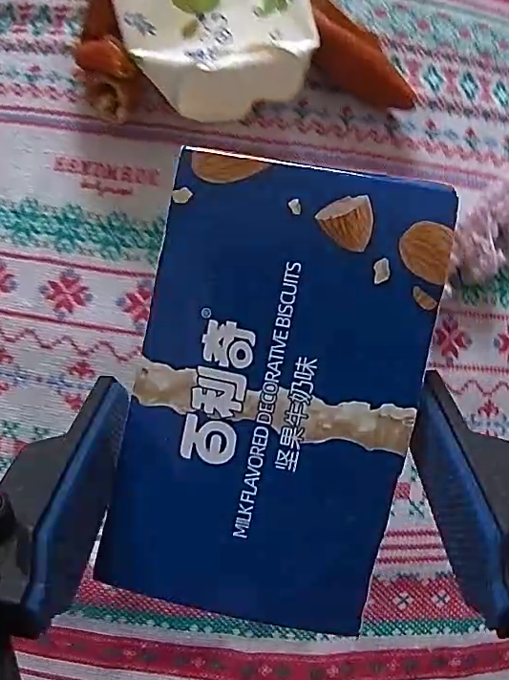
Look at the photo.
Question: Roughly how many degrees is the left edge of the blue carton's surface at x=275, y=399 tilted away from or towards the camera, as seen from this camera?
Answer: away by 3 degrees

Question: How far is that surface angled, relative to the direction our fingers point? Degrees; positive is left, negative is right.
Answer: 5

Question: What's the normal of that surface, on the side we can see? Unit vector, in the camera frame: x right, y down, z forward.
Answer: x=-0.09, y=0.02, z=-1.00

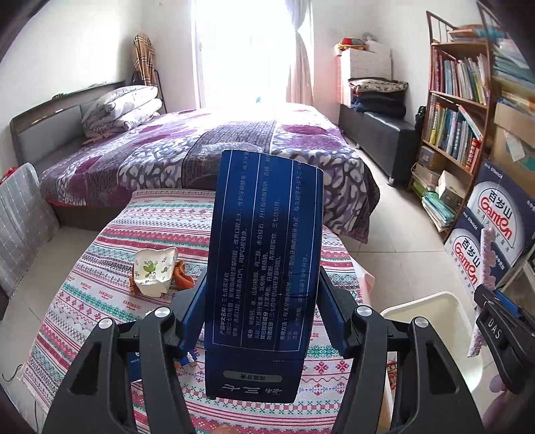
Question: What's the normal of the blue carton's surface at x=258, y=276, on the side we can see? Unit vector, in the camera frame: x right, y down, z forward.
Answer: x=0.07, y=-0.15, z=-0.99

